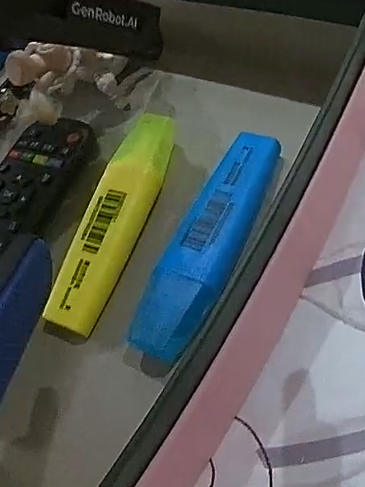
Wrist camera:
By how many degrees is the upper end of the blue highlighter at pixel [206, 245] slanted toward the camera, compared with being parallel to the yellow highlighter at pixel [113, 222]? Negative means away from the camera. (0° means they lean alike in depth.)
-6
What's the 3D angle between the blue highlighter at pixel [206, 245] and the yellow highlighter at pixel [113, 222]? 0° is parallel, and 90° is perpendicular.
8°
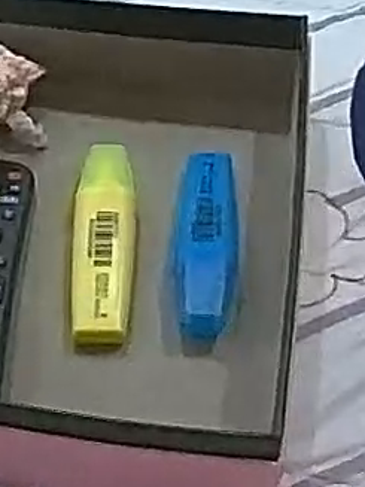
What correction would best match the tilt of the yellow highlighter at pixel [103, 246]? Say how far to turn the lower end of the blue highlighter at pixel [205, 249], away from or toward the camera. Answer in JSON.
{"turn": "away", "degrees": 7}
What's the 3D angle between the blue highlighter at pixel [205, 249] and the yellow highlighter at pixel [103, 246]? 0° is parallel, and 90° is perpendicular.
7°
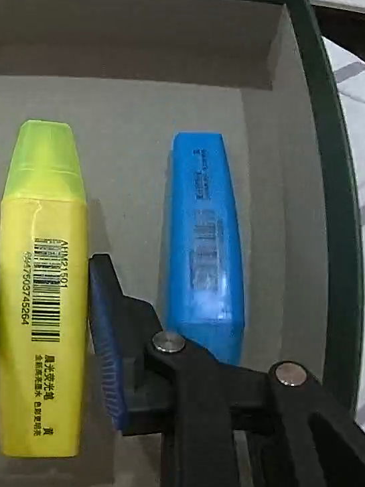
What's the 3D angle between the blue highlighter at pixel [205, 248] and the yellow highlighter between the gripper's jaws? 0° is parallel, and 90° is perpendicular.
5°
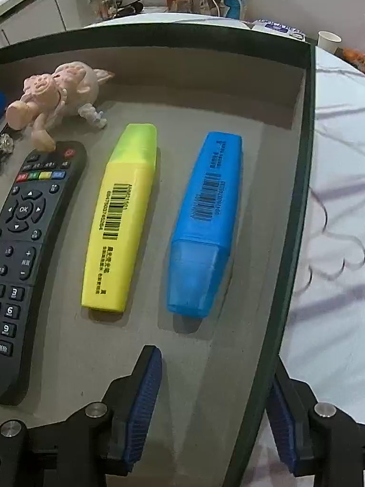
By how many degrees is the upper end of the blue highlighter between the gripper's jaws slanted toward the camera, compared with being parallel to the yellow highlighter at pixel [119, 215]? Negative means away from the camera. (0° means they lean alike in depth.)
-5
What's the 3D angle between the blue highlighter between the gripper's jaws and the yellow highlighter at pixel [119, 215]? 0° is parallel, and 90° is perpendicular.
7°
